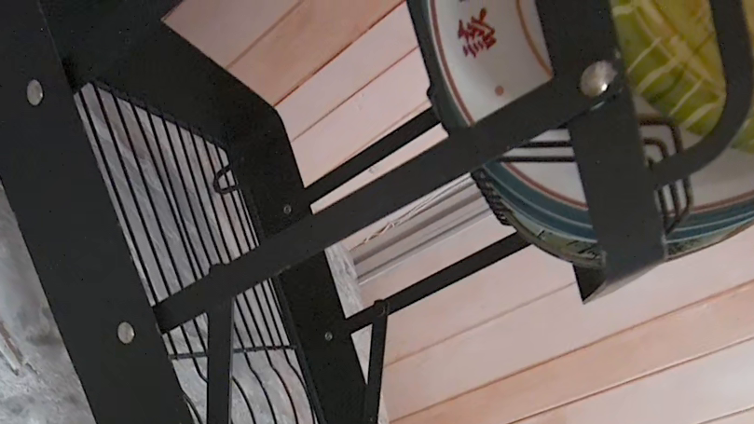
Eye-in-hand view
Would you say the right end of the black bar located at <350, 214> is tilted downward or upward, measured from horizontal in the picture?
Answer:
upward
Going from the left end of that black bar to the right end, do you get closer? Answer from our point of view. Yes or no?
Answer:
yes
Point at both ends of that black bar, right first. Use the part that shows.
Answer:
<590, 82> and <156, 321>
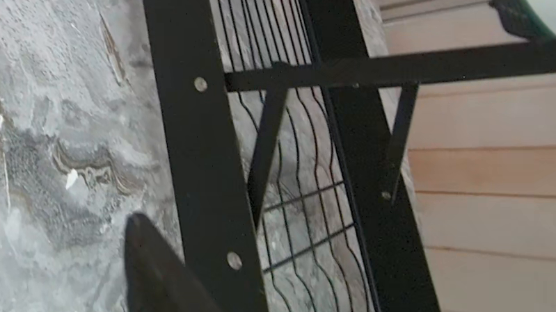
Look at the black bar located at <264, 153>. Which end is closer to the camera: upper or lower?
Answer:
the upper end
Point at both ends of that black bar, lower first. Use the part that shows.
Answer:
<250, 225> and <277, 85>
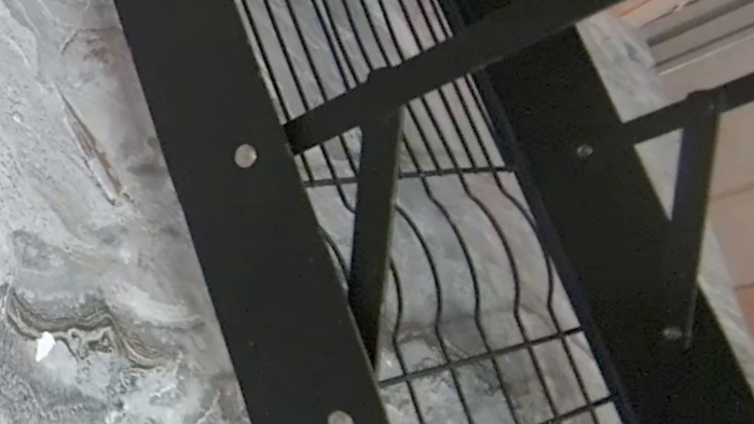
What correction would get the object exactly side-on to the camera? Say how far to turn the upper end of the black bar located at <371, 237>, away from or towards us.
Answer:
turn it away from us by 3 degrees
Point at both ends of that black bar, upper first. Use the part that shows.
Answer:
<381, 111> and <362, 361>
